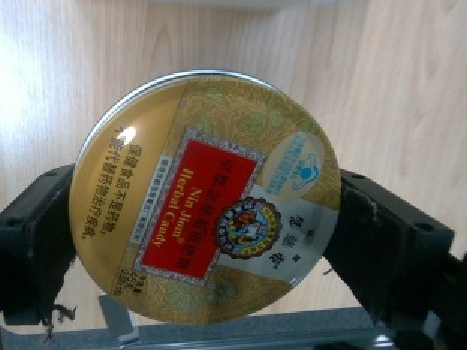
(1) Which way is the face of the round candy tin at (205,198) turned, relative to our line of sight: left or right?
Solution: right
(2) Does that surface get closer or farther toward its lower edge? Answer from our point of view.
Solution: farther
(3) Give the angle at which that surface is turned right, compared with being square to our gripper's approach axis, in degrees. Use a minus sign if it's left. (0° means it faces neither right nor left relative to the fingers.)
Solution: 3
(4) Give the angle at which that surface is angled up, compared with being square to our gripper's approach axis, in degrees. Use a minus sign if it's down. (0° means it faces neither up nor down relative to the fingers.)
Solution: -1
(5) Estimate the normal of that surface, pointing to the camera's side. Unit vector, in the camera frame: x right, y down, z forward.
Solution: [0.25, 0.35, -0.90]
